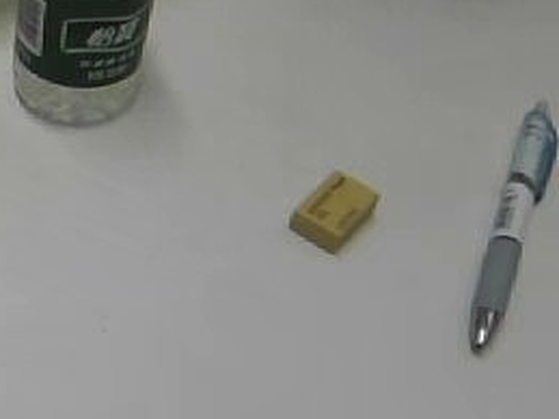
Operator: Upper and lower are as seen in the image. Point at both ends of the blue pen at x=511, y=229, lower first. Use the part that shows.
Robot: x=474, y=352 and x=548, y=103
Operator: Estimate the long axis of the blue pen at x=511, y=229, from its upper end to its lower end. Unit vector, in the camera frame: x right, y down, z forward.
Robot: (-0.29, 0.66, -0.69)
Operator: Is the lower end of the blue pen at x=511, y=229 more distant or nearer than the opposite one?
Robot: nearer
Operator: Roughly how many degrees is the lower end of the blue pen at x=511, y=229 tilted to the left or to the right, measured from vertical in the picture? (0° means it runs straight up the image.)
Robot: 17° left
